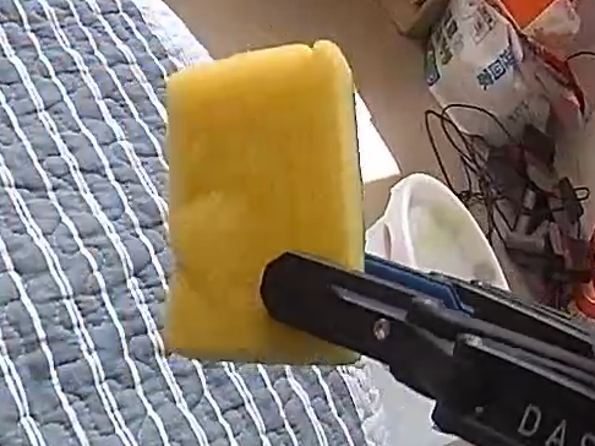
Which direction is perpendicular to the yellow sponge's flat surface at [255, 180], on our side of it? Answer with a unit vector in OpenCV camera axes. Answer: (-0.19, -0.20, -0.96)
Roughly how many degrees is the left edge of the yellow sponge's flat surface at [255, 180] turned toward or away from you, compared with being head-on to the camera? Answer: 15° away from me.
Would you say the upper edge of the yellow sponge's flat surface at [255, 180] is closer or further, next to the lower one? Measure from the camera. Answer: Further.
